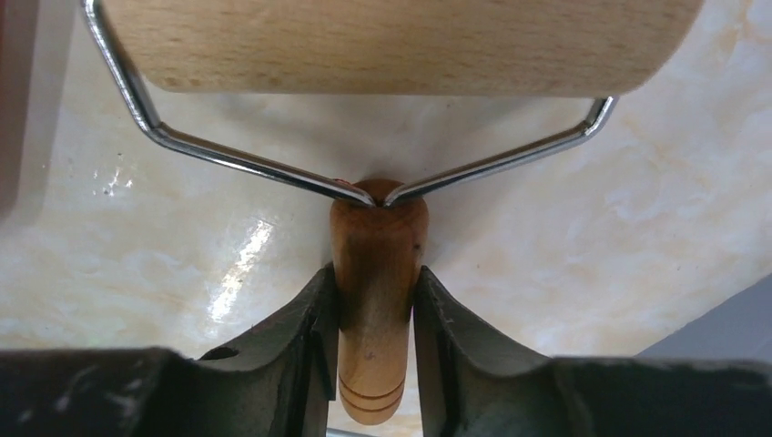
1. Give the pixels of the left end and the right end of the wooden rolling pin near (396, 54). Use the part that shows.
(116, 54) and (685, 58)
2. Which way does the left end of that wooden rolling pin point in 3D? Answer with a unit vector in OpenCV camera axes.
[-1.00, 0.02, -0.07]
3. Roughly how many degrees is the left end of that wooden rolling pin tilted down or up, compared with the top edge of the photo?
0°
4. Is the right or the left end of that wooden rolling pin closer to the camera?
left
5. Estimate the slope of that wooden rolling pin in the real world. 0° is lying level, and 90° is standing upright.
1°
